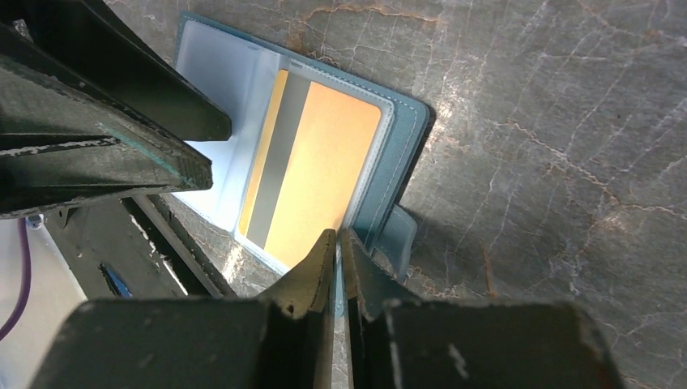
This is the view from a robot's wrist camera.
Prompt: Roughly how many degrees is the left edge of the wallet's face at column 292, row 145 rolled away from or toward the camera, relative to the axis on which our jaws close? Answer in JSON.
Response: {"direction": "away", "degrees": 31}

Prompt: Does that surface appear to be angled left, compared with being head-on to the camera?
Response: Yep.

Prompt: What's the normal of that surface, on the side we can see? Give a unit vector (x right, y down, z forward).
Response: (-0.51, 0.10, -0.85)

